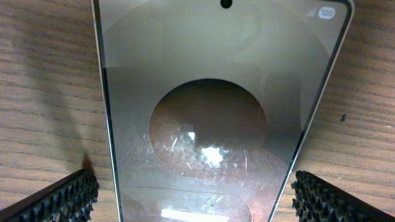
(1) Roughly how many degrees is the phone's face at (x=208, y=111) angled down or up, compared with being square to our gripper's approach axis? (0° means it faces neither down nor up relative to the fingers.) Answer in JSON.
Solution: {"direction": "down", "degrees": 1}
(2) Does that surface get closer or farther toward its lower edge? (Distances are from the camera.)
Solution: Farther
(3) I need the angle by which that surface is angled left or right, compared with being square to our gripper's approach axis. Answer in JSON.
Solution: {"direction": "right", "degrees": 3}
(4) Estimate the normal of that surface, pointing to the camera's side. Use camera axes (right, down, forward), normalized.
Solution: (0.05, 0.45, -0.89)
